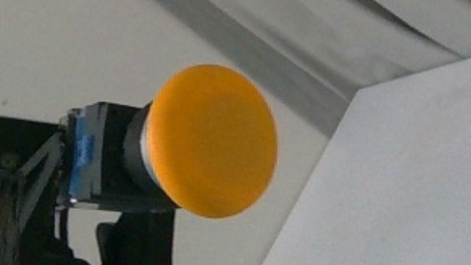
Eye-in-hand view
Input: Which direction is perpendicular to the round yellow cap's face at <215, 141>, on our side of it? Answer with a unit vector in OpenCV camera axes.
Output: x=0.40, y=-0.14, z=-0.91
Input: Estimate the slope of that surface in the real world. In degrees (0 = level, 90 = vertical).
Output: 89°
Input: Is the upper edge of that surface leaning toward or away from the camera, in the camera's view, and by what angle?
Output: Away from the camera by 8°
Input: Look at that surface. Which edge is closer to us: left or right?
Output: The left edge
